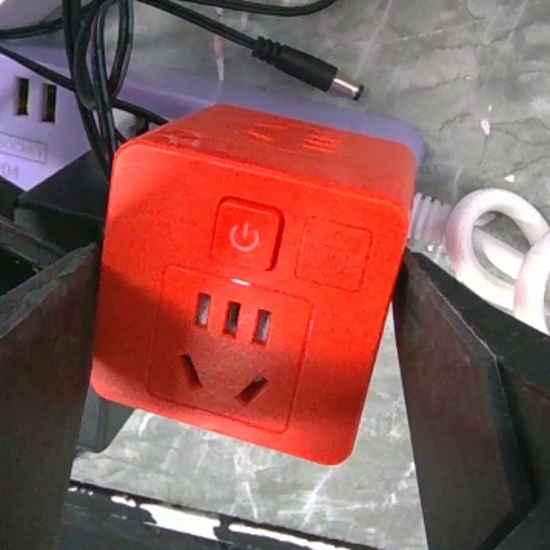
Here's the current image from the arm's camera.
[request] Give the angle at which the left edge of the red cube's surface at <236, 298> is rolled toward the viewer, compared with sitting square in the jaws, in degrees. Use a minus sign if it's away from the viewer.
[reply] -11
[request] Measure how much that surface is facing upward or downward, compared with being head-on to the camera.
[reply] 22 deg downward
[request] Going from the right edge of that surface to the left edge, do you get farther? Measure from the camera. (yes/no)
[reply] Yes
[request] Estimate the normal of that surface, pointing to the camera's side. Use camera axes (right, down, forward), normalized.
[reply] x=-0.20, y=0.34, z=-0.92
